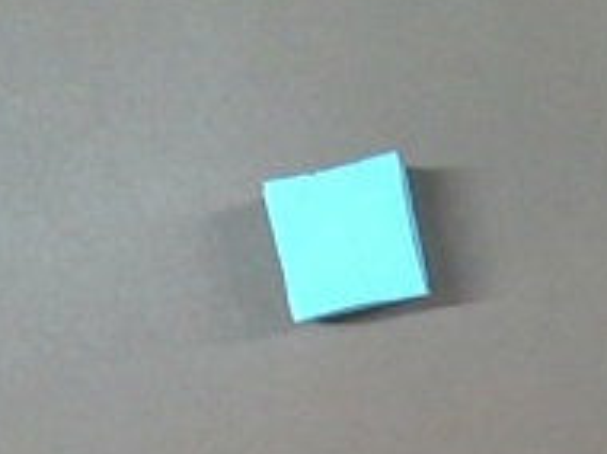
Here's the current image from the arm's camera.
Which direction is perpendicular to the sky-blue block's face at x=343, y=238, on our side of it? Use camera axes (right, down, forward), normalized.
(-0.07, 0.04, -1.00)
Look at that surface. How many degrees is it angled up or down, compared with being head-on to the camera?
down by 3°
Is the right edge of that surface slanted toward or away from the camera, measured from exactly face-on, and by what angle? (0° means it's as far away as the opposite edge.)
toward by 2°
